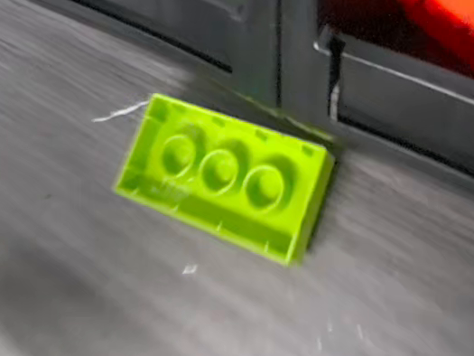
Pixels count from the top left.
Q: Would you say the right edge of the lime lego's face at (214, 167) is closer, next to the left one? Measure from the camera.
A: yes
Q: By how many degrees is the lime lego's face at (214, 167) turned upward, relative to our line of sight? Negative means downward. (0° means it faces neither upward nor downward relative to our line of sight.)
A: 12
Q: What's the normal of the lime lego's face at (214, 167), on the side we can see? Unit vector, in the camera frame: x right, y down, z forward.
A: x=-0.44, y=-0.16, z=-0.88
